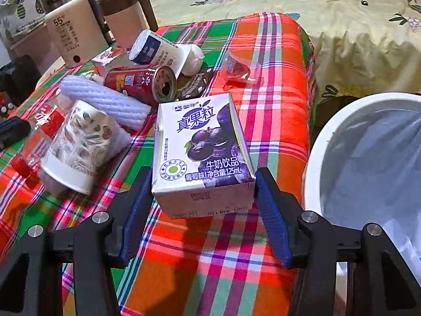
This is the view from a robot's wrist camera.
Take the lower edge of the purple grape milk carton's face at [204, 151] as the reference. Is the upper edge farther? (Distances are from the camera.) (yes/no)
Yes
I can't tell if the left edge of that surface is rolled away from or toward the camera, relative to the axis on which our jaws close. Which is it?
Away
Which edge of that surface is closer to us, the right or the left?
Right
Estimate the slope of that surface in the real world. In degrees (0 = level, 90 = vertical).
4 degrees
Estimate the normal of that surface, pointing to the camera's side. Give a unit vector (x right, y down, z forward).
(-0.13, -0.60, -0.79)
